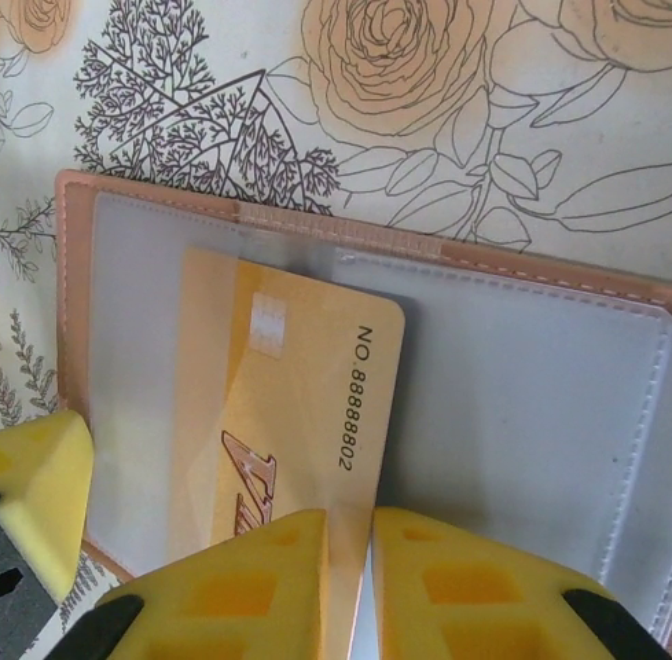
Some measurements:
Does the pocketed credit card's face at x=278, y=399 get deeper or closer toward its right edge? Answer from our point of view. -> closer
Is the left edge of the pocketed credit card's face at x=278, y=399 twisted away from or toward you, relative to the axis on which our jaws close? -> away
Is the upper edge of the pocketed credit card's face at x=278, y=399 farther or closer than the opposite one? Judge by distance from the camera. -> closer
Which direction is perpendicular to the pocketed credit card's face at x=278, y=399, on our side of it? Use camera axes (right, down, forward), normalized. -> x=-0.61, y=0.09, z=-0.79
